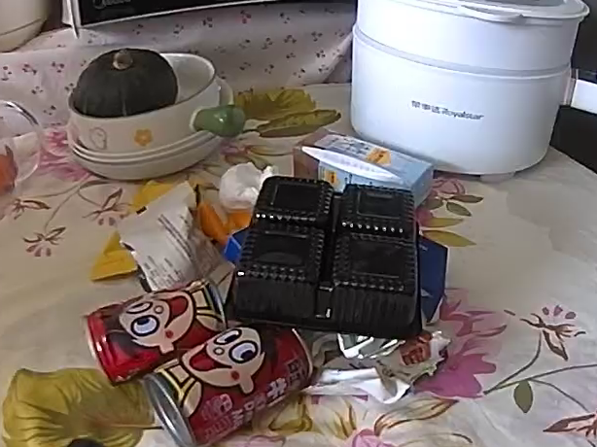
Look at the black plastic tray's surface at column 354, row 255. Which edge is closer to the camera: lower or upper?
lower
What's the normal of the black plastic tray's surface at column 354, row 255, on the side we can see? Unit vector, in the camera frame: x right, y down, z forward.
[0.05, -0.79, -0.62]
